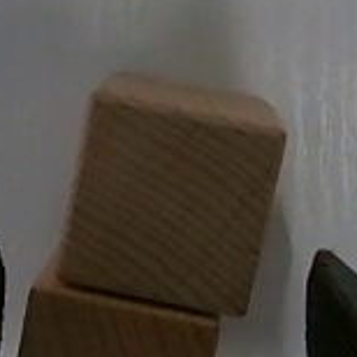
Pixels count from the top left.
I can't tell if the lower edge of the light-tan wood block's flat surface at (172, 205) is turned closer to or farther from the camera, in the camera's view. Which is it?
farther
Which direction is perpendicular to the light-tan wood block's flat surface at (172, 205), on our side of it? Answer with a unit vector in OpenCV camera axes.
x=-0.03, y=0.20, z=-0.98
